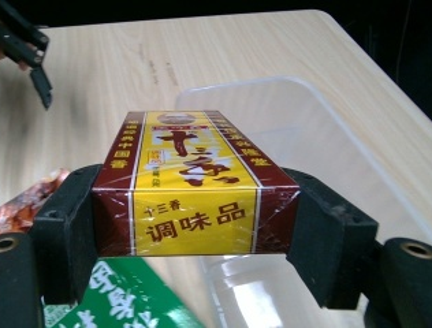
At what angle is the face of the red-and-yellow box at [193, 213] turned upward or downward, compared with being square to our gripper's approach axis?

upward by 2°

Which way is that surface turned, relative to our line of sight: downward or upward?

downward

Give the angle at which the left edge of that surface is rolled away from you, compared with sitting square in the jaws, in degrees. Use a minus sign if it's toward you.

-1

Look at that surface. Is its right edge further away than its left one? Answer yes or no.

yes

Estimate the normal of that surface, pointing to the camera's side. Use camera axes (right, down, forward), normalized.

[0.21, 0.28, -0.94]

